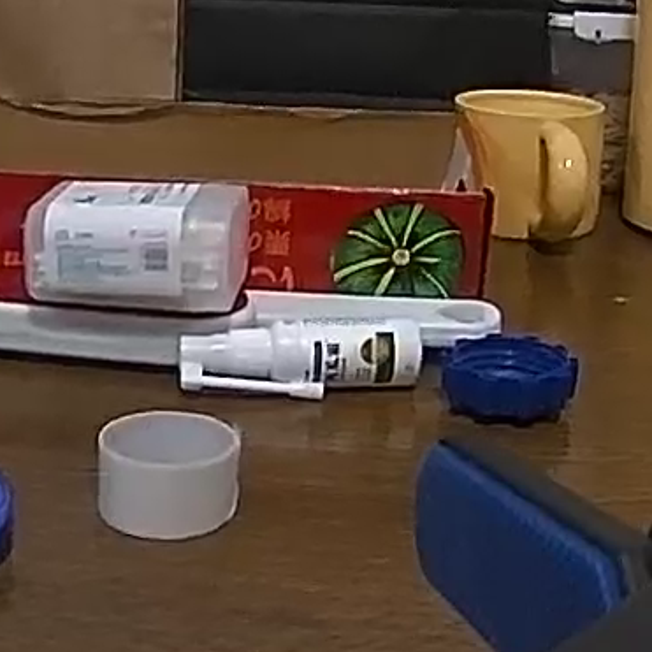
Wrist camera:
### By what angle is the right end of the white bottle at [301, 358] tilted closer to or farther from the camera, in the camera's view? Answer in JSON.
{"direction": "farther", "degrees": 5}

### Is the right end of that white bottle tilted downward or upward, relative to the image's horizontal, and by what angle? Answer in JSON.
{"direction": "up", "degrees": 3}

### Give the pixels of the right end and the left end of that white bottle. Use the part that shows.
[423, 351] and [179, 363]

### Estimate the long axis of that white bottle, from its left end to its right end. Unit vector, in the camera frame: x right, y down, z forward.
x=0.99, y=-0.04, z=0.11

